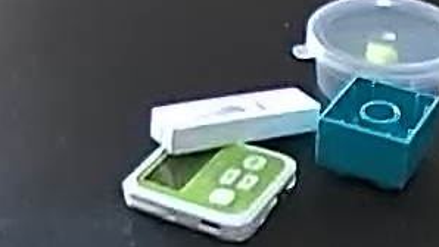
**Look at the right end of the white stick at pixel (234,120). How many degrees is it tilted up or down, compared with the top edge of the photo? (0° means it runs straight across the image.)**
up by 8°

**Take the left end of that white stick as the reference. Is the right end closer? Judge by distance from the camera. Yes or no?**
no

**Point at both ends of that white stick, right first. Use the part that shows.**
(319,109) and (149,134)

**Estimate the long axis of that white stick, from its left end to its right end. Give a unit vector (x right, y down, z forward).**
(0.90, -0.11, 0.42)

